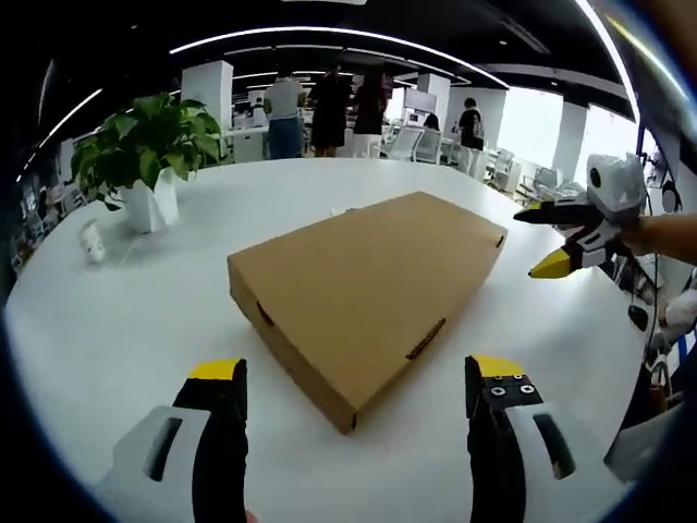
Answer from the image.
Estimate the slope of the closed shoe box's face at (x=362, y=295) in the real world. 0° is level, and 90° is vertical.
0 deg.

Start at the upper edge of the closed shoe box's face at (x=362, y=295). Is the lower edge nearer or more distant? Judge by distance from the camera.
Nearer.

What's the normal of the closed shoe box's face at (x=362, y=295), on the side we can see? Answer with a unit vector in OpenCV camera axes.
(0.05, -0.80, -0.60)

